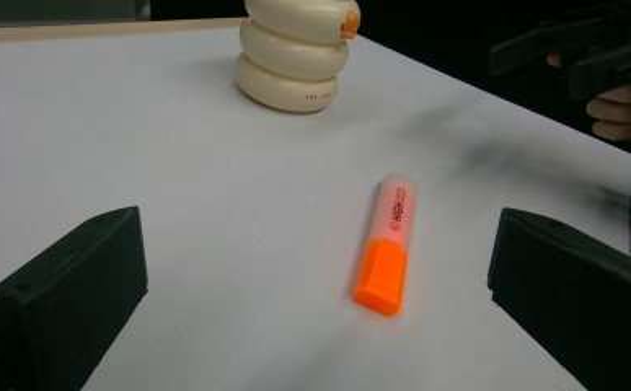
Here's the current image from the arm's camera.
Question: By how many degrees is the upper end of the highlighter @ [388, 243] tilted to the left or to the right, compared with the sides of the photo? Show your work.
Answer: Ends: upper [402, 176]; lower [373, 311]
Result: 12 degrees to the right

